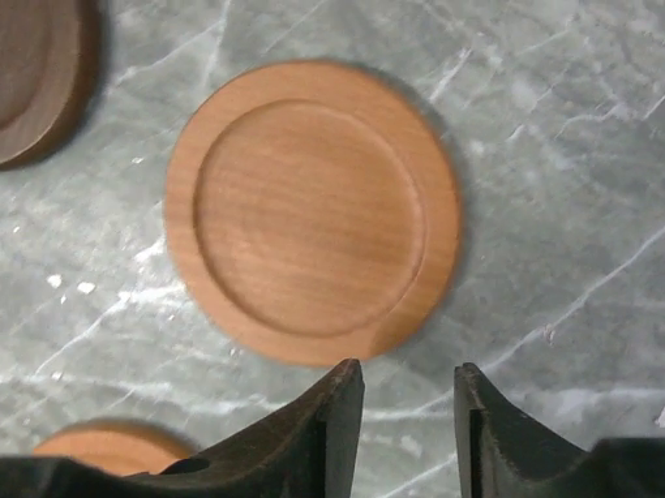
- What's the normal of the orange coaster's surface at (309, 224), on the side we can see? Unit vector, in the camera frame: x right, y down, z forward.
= (-0.26, 0.16, -0.95)
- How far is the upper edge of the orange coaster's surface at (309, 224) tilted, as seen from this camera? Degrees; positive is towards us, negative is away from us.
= 7
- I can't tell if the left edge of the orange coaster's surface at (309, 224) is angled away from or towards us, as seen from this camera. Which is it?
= Away from us.
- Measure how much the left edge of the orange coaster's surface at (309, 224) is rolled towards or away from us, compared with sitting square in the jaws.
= 5° away from us.
